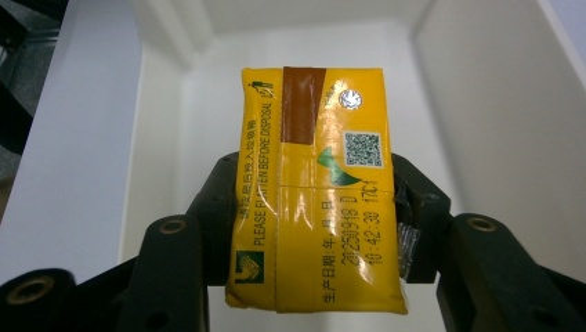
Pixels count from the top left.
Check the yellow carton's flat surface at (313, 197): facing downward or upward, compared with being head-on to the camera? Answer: upward
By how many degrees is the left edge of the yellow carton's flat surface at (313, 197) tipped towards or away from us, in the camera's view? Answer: 4 degrees towards us
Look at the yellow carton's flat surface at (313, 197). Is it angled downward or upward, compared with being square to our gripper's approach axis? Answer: upward
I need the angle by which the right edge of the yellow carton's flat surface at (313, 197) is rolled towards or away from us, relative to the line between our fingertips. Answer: 1 degree towards us
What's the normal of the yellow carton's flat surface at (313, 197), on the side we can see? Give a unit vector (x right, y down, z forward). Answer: (0.00, -0.31, -0.95)
